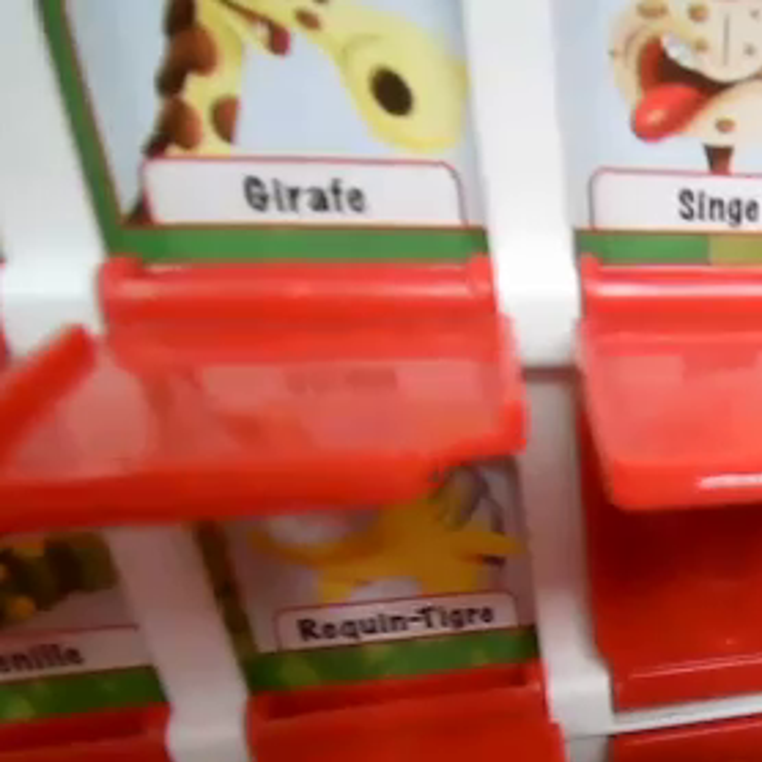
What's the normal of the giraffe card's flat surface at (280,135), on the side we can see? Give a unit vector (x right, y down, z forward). x=-0.11, y=0.33, z=-0.94
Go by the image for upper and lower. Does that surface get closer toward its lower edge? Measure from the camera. no
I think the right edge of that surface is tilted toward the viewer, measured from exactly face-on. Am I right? yes
